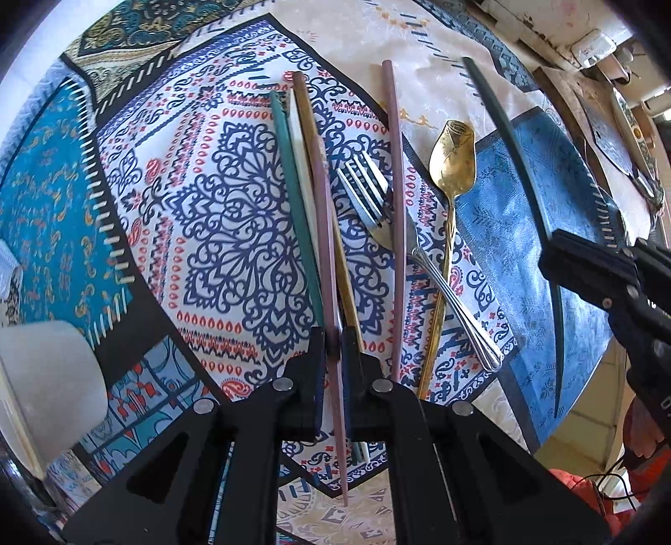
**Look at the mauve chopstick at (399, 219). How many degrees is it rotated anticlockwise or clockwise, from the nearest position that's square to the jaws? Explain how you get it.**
Ends: upper (385, 59); lower (395, 381)
Axis, lower to upper (right, down, forward): x=0.00, y=-1.00, z=-0.03
Fingers: x=-0.01, y=-0.27, z=0.96
Result: 0 degrees.

